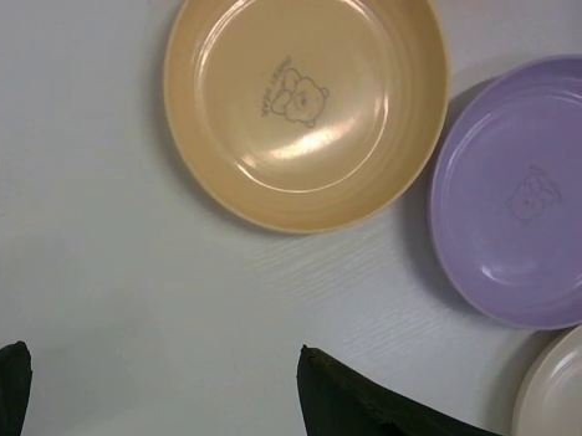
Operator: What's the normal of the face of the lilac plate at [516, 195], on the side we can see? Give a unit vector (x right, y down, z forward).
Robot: (0.32, -0.01, -0.95)
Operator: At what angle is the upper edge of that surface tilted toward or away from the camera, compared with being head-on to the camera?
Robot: 1° away.
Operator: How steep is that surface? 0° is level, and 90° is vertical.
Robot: 3°.
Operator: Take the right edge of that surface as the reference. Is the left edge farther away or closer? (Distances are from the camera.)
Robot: Closer.
